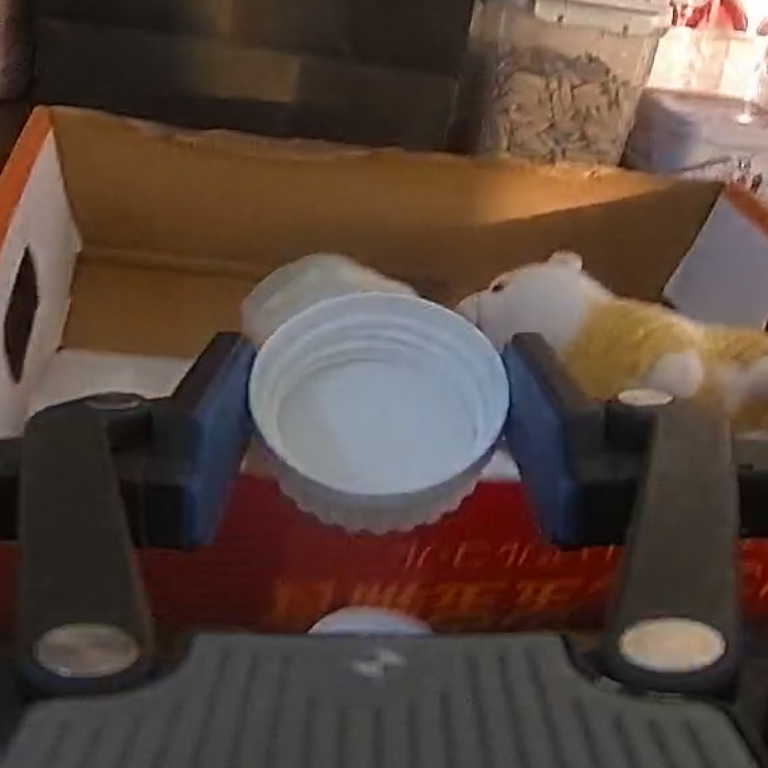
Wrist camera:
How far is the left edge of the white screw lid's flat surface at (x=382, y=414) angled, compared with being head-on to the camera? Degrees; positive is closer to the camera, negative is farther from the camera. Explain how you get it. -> Normal (right, down, forward): (0.00, -0.44, -0.90)
Result: 0
